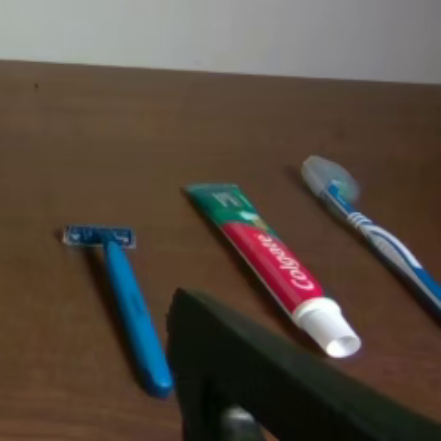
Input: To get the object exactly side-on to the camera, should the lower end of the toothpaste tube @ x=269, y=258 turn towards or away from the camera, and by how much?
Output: turn it 44 degrees away from the camera
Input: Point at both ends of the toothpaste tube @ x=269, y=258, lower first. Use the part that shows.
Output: x=350, y=354 and x=201, y=178
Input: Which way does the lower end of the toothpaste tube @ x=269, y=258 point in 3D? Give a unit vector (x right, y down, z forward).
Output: [0.38, 0.56, -0.73]
